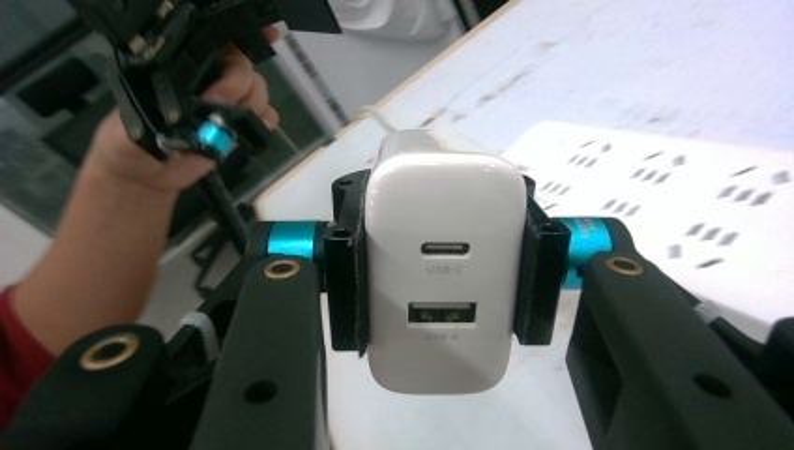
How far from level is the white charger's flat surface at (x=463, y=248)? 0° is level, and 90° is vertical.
74°.

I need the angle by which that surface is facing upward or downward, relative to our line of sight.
Down by 23°.

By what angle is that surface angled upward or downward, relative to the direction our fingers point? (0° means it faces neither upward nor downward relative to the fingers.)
Down by 2°.

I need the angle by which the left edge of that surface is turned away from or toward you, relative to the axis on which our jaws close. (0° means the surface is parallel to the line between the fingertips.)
0°.

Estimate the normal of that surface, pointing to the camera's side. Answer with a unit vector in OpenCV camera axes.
[0.01, 0.34, -0.94]

